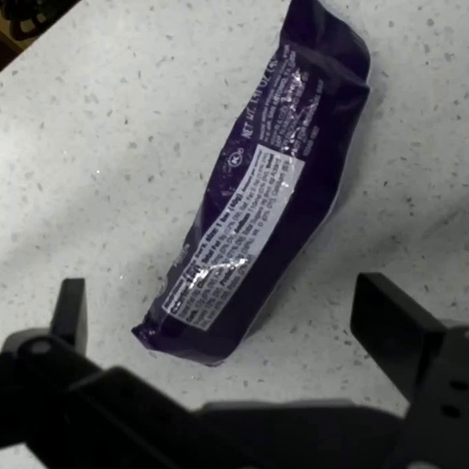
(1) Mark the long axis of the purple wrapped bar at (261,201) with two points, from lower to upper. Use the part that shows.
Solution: (183,367) and (350,11)
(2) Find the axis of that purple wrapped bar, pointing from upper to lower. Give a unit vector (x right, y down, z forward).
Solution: (-0.41, 0.91, 0.08)
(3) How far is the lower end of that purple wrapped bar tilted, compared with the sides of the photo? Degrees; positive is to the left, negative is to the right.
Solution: 25
